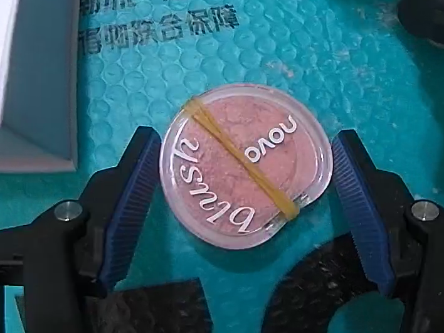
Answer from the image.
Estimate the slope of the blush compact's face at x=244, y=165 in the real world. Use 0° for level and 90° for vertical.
5 degrees.
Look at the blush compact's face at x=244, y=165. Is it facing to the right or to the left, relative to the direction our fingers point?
Right.
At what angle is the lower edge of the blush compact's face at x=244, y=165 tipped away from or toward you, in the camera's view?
9 degrees toward.
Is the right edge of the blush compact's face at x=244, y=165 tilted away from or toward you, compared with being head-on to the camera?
Away.
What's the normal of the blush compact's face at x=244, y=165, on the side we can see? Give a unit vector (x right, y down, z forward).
x=0.13, y=-0.15, z=-0.98
